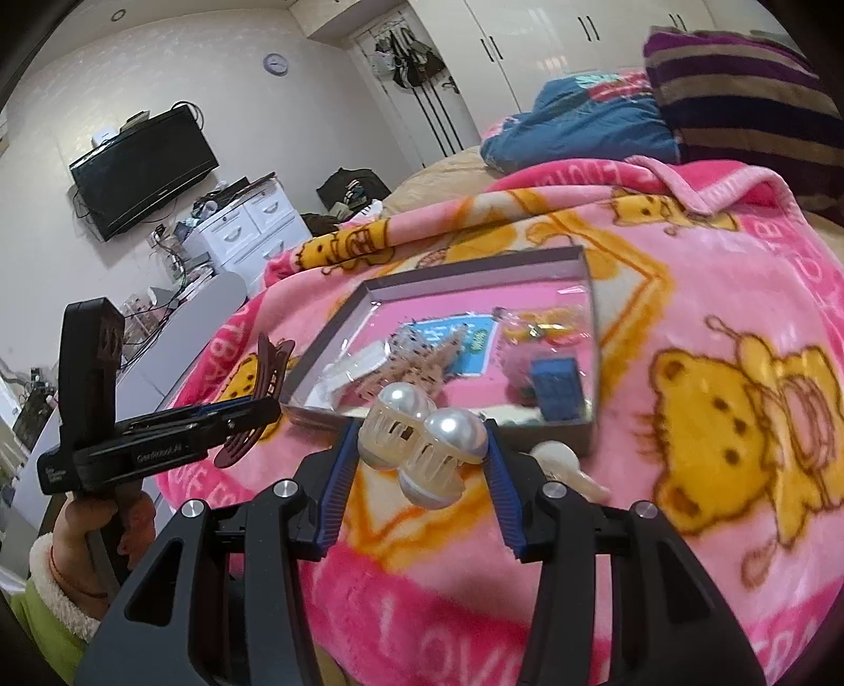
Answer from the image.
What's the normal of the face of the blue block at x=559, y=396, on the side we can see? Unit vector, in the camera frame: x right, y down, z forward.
[-0.50, 0.50, -0.70]
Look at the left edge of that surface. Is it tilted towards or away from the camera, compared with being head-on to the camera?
away
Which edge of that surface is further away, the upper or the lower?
lower
